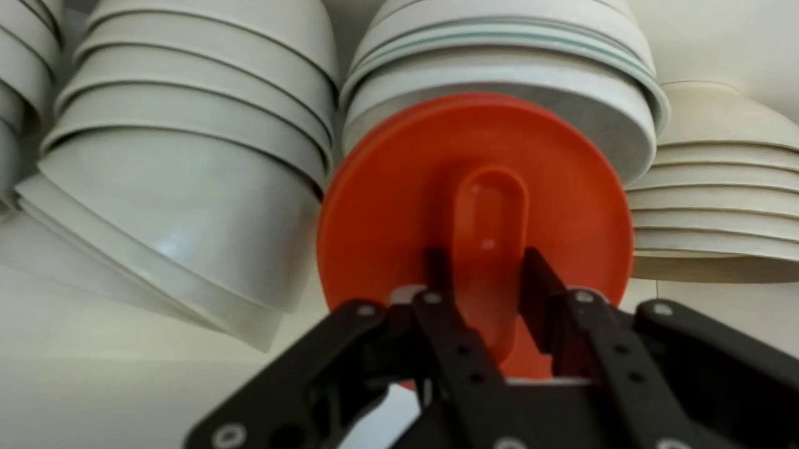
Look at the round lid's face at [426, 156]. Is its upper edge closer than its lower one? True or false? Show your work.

Normal (right, down, forward): [0.09, 0.40, -0.91]
Result: true

